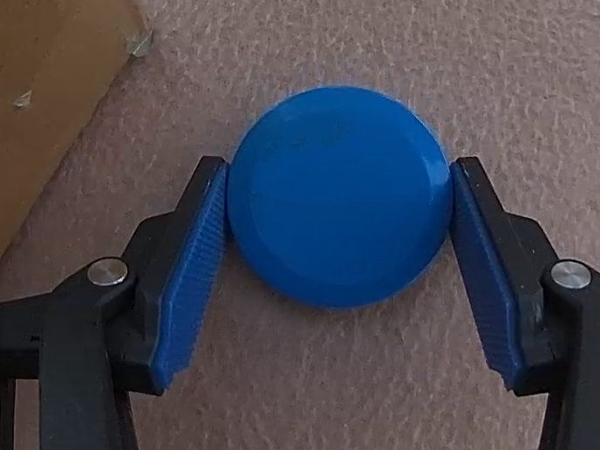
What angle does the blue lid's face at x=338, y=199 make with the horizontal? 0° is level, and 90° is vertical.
4 degrees
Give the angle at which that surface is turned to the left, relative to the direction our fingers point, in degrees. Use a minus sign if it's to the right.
3
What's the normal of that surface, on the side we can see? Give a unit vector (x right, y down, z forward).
(-0.10, 0.02, -0.99)
